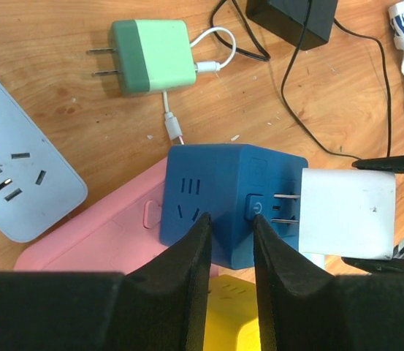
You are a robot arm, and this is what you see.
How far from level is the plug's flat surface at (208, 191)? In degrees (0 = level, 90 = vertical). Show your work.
Normal (right, down, forward): x=-0.73, y=-0.12, z=-0.68
Up: x=0.47, y=0.04, z=-0.88
Result: 75°.
